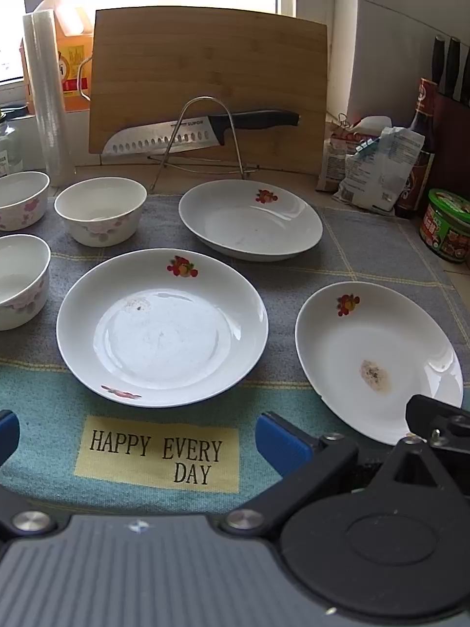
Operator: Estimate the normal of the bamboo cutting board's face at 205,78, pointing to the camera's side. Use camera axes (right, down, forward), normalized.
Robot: (0.03, 0.40, -0.92)
